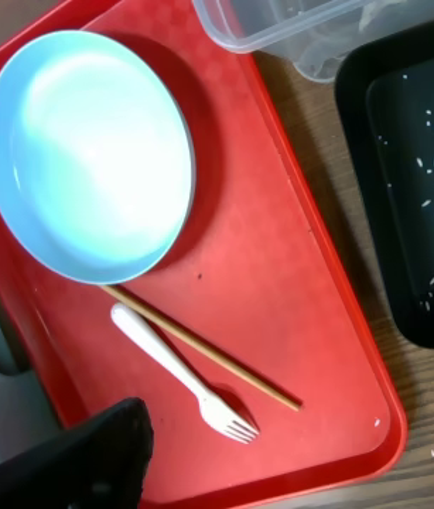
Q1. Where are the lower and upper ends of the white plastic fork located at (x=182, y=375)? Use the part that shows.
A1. (x=249, y=444) and (x=115, y=305)

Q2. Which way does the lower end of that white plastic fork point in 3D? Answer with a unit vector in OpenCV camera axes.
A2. x=0.66, y=0.71, z=-0.25

